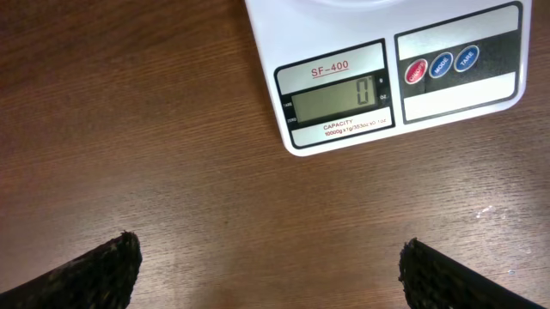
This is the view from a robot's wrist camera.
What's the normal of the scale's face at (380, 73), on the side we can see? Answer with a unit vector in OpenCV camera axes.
[-0.06, 0.37, -0.93]

